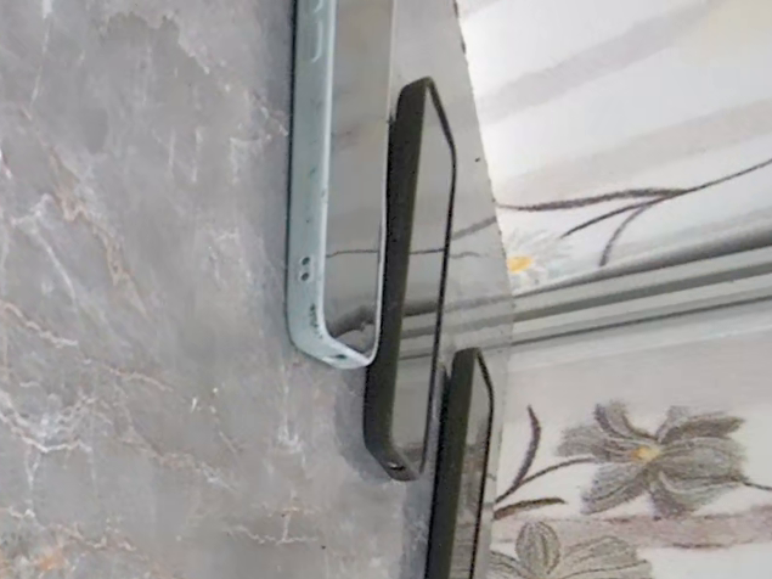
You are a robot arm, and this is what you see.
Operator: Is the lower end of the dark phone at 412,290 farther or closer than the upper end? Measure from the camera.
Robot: Closer.
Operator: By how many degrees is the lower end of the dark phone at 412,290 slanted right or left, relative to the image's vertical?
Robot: 5° left.
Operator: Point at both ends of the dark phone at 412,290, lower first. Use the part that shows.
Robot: 397,479 and 429,76
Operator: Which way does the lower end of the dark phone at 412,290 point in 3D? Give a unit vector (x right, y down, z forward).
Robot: [0.03, 0.93, -0.36]
